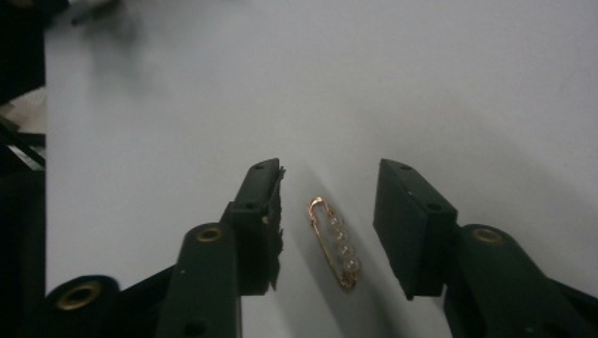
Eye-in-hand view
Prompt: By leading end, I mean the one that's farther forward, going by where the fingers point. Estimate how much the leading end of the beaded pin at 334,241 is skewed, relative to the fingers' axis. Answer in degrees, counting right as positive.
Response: -22

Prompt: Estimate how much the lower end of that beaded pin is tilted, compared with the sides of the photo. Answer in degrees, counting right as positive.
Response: 24

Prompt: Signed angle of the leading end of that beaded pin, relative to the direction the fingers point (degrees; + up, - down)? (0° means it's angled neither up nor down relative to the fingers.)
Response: 35

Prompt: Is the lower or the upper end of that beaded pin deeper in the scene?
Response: upper

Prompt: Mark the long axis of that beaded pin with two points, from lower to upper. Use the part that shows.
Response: 355,288 and 315,197

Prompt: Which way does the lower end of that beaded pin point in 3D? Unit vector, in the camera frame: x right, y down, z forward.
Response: [0.32, 0.75, -0.57]

